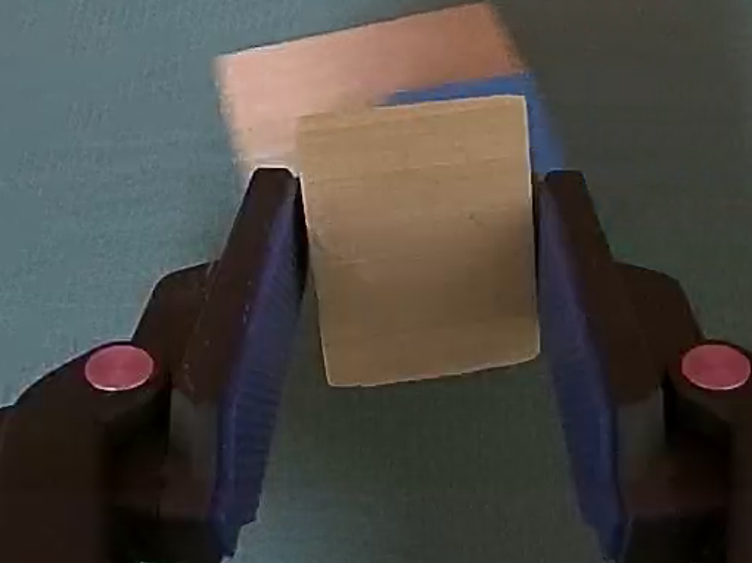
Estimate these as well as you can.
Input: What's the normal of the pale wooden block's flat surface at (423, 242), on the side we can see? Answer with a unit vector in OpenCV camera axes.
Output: (0.02, 0.40, -0.92)
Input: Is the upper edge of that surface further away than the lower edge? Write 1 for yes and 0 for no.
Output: 0
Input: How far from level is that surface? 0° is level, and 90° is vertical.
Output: 49 deg
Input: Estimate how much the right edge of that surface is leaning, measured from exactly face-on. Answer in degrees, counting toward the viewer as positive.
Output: -4
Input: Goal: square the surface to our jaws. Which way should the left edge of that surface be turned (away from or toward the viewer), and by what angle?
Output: turn it 3 deg away from the viewer
